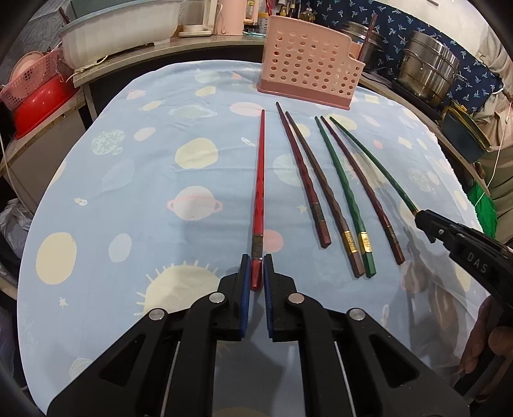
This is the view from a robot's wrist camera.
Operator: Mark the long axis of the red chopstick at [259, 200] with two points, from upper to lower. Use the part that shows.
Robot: [262, 109] and [255, 290]
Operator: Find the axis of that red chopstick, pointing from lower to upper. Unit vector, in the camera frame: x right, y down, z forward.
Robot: x=0.04, y=-0.81, z=0.59
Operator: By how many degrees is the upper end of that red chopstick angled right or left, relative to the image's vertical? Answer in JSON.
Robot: {"direction": "right", "degrees": 2}
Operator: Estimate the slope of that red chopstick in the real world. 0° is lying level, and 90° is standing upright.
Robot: 1 deg
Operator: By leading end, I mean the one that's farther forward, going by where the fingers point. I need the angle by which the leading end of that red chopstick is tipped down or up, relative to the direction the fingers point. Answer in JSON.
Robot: {"direction": "up", "degrees": 38}
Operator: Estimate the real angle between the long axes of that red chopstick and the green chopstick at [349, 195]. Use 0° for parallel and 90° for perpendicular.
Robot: 3 deg
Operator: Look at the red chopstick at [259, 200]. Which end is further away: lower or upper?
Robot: upper
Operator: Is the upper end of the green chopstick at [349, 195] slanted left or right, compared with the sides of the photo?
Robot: left
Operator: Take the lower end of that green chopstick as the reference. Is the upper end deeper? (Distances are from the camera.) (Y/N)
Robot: Y
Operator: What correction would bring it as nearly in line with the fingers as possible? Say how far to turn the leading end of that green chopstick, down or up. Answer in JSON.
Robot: {"turn": "down", "degrees": 39}
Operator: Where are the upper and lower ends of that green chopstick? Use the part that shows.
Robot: [315, 117] and [372, 276]
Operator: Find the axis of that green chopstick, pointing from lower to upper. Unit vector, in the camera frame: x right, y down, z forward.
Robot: x=-0.01, y=-0.81, z=0.58
